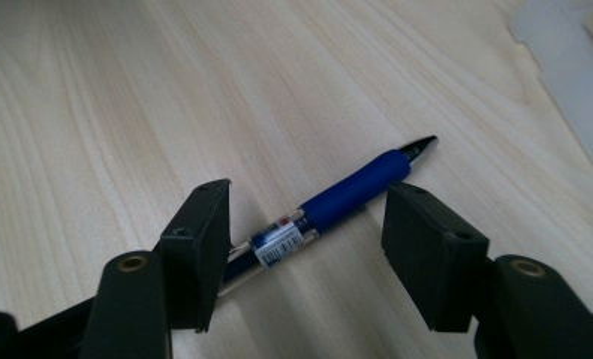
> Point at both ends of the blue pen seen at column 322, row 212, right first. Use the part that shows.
column 436, row 138 and column 213, row 283
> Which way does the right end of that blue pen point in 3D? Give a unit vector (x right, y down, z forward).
x=0.83, y=-0.53, z=0.17
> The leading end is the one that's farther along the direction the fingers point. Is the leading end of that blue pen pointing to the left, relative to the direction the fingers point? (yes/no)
No.
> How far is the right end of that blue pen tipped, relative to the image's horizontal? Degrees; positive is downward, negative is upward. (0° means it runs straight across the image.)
-33
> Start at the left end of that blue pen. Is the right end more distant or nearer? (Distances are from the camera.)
More distant.
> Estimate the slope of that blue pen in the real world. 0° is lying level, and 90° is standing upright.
1°.
